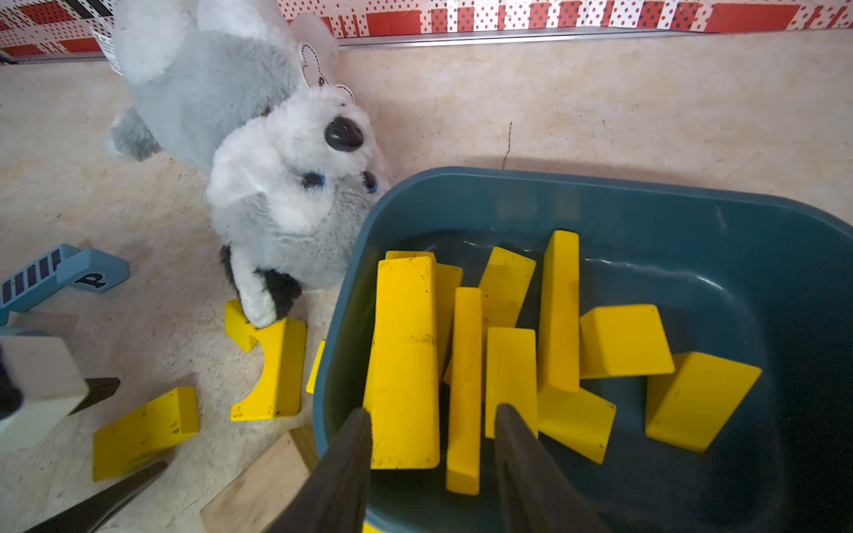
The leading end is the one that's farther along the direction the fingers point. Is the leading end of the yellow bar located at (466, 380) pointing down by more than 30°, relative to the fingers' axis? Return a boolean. false
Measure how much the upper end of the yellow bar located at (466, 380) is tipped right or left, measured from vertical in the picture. 1° right
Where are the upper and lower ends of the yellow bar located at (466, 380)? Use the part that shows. (469, 287) and (463, 494)
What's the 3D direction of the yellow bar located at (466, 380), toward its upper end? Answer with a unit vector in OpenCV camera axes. x=0.08, y=-0.93, z=0.36
